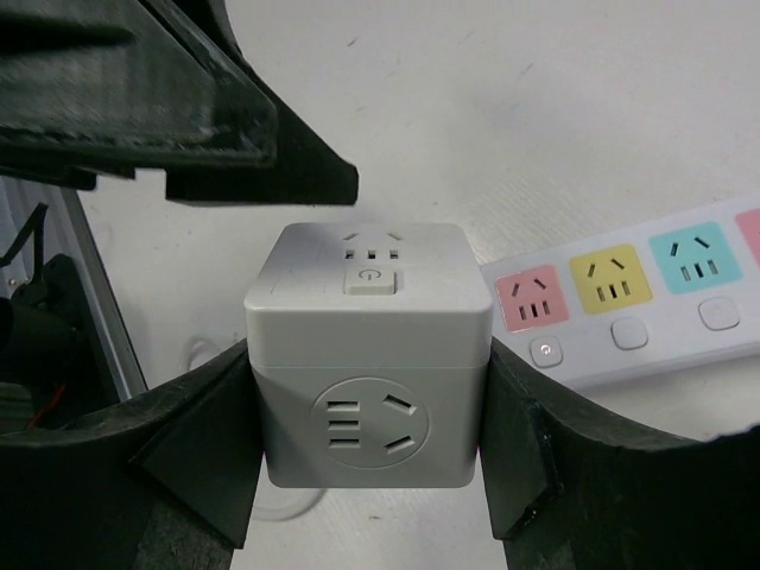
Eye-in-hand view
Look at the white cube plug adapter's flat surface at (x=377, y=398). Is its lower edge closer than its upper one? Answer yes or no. no
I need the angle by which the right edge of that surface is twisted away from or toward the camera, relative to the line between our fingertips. 0 degrees
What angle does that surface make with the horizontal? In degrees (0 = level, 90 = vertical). 48 degrees
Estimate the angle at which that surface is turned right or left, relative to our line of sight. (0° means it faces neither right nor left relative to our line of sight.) 2 degrees left
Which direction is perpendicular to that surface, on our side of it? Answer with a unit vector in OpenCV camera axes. (-0.02, 0.41, -0.91)
